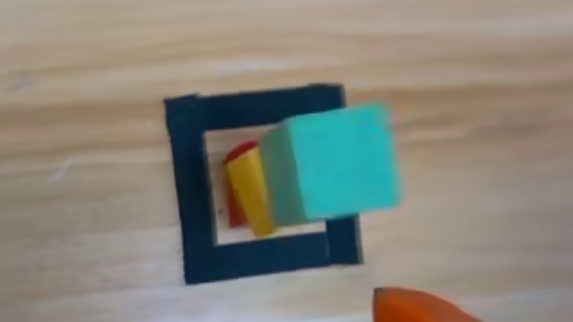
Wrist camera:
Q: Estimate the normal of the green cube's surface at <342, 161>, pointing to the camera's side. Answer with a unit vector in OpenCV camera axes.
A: [0.33, -0.18, -0.93]
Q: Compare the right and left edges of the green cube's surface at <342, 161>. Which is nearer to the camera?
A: left
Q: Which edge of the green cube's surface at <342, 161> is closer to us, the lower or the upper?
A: lower
